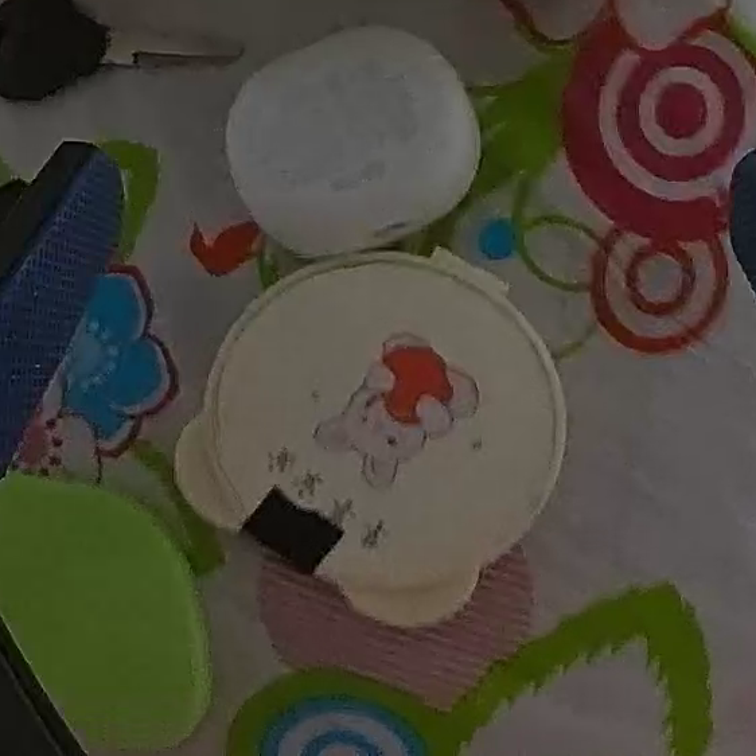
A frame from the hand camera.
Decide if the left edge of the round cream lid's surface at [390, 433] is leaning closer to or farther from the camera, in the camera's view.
farther from the camera
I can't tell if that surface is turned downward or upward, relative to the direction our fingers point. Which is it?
upward
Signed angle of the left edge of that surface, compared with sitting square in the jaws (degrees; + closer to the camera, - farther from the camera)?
-6
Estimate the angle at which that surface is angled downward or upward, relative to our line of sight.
6° downward
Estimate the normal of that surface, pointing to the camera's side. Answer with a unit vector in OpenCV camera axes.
x=-0.16, y=0.03, z=-0.99
